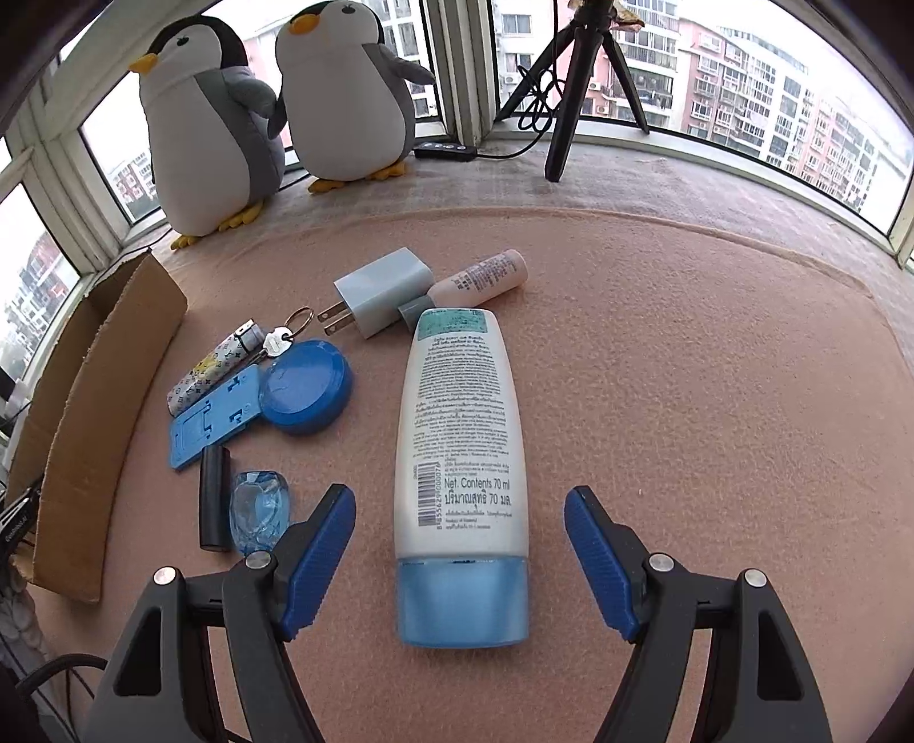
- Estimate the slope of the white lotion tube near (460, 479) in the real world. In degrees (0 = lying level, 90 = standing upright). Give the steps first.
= Ends: upper (455, 308); lower (465, 648)
Axis, lower to upper (right, down, forward): (-0.02, -0.81, 0.59)
Up: (-0.11, -0.56, -0.82)
Result: 1°
